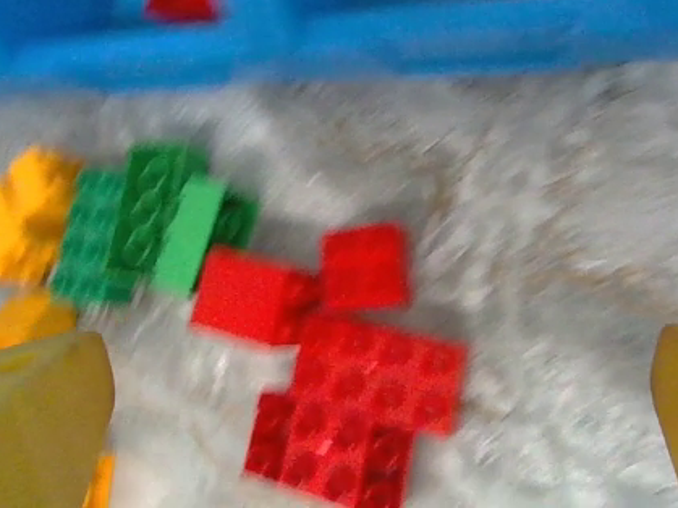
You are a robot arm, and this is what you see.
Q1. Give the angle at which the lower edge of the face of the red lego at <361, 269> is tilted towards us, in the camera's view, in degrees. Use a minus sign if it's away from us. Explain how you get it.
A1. Normal (right, down, forward): (-0.36, -0.09, -0.93)
Result: 4

